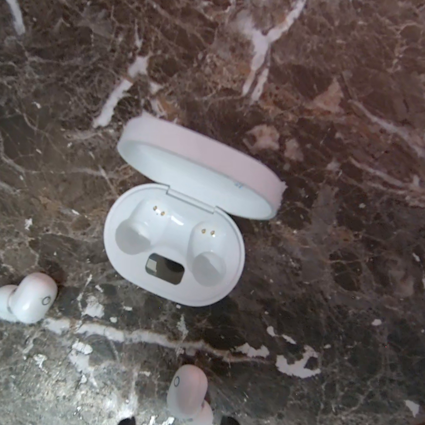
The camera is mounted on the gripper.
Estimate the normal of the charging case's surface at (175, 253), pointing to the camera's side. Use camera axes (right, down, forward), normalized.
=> [0.08, -0.10, -0.99]
